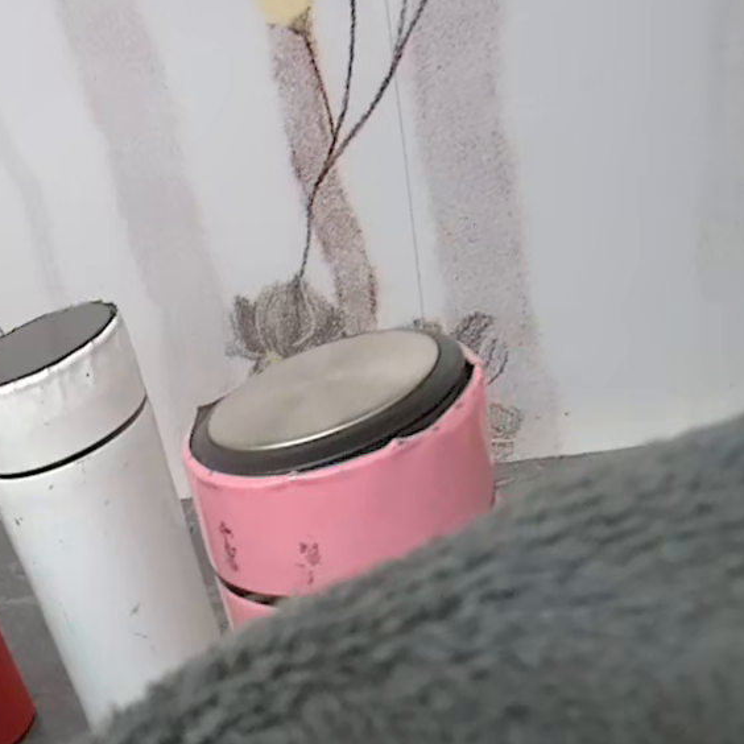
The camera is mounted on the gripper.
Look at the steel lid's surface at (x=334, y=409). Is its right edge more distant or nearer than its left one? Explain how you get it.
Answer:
Normal (right, down, forward): x=-0.23, y=-0.88, z=-0.42
Result: Nearer.
